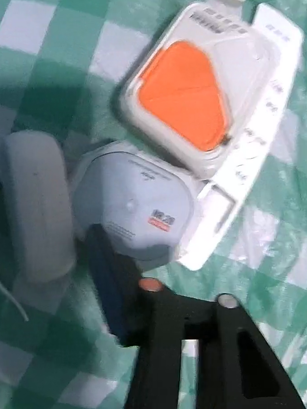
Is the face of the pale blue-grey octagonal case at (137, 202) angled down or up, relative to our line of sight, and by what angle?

Down by 1°.

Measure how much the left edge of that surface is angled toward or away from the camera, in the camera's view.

Toward by 2°.

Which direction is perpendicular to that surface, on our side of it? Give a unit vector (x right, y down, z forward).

x=0.09, y=0.03, z=-1.00

